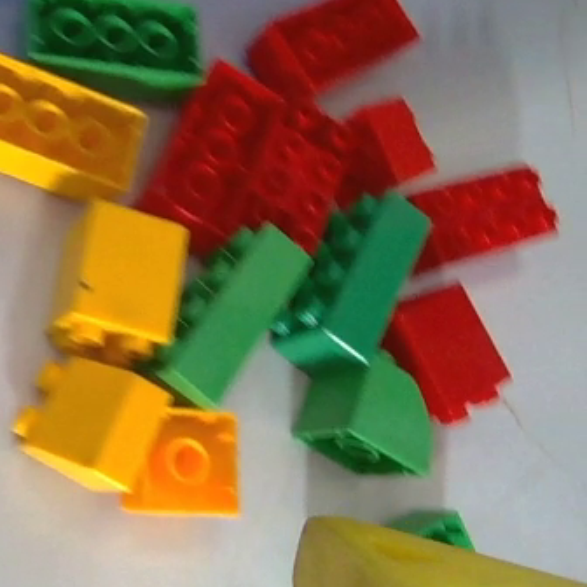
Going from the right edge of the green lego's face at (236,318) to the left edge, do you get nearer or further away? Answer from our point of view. nearer
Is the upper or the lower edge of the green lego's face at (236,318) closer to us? lower
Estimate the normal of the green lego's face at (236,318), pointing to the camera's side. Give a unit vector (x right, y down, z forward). (0.56, -0.25, -0.79)
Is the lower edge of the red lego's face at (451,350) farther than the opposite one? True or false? false
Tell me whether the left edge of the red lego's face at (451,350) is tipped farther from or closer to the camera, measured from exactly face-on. closer
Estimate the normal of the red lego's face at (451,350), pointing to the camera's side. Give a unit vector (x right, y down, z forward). (0.54, -0.25, -0.80)
